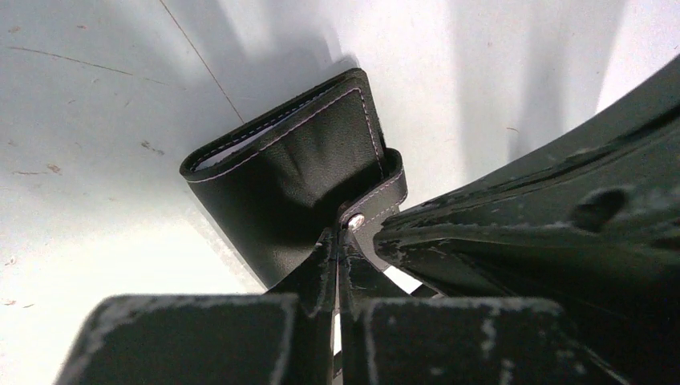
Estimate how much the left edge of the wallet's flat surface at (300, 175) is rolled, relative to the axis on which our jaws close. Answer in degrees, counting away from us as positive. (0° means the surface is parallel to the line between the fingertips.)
-33
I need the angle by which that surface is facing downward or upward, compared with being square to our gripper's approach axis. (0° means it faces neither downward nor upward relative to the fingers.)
upward by 20 deg
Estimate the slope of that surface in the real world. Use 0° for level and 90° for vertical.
3 deg
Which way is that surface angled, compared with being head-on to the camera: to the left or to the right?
to the right
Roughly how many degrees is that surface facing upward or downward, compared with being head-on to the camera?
downward by 25 deg
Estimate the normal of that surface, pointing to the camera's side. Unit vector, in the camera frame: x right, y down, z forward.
x=0.55, y=0.42, z=-0.73
